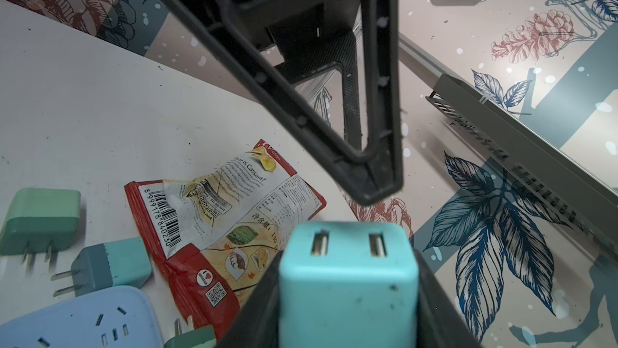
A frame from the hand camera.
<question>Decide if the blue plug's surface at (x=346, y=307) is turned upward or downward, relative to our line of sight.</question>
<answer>down</answer>
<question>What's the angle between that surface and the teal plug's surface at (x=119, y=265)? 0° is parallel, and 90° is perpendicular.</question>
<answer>81 deg</answer>
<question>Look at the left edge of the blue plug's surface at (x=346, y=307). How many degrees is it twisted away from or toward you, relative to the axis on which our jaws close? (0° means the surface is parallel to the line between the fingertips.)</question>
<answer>0 deg</answer>
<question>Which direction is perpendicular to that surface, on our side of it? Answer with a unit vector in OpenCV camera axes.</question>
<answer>[-0.13, 0.26, -0.96]</answer>
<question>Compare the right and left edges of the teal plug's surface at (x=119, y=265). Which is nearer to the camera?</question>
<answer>left</answer>
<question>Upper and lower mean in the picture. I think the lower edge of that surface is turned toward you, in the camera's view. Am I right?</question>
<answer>yep</answer>
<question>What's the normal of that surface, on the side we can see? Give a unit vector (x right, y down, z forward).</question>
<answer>[0.62, -0.67, -0.42]</answer>
